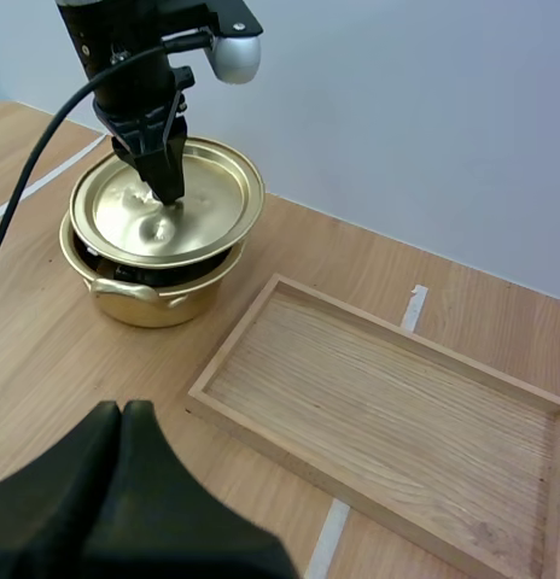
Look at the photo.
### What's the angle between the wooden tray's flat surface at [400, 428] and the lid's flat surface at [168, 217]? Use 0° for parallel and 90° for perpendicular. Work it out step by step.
Normal (right, down, forward): (0.18, -0.68, -0.71)
Other normal: (0.15, -0.65, -0.75)
Result: 3 deg

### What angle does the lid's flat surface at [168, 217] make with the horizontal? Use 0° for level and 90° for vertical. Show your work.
Normal (right, down, forward): (0.15, -0.65, -0.75)
Up: (0.16, -0.68, -0.72)
Result: 3 deg

